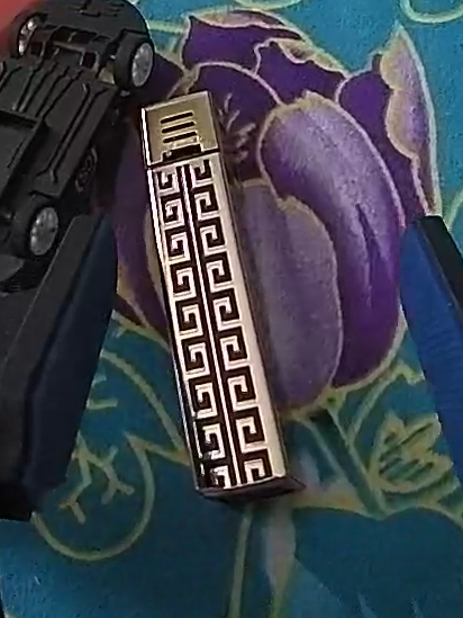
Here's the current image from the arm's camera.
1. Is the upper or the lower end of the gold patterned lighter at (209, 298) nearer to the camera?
Lower.
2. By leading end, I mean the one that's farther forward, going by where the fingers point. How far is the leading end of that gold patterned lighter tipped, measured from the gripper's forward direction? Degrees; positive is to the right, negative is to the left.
-13
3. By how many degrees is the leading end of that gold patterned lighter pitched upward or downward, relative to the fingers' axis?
Up by 33°.
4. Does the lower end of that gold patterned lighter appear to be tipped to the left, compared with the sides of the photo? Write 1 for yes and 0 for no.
0
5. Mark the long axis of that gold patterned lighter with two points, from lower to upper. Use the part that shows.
(249, 498) and (174, 95)
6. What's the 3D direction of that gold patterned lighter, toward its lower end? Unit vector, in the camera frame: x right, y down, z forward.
[0.18, 0.92, -0.35]
